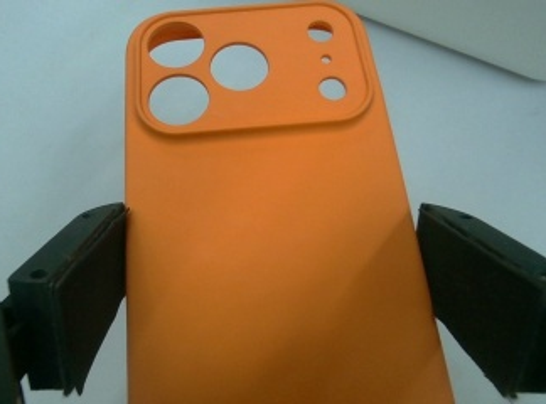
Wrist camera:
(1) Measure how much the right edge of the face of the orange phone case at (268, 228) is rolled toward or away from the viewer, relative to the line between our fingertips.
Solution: 1° toward.
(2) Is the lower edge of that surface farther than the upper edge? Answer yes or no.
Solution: No.
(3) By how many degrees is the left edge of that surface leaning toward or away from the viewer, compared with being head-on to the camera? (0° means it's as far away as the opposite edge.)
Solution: 5° toward.
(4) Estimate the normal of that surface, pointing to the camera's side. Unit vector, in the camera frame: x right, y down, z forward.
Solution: [0.09, -0.27, -0.96]
